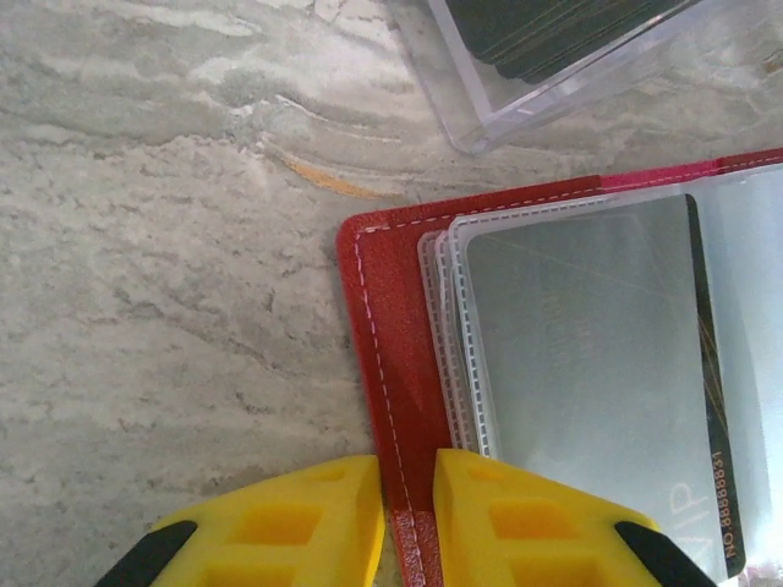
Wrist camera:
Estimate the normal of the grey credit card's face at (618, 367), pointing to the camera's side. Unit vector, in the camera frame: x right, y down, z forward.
[0.33, -0.04, -0.94]
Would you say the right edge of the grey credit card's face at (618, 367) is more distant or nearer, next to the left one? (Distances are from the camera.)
More distant
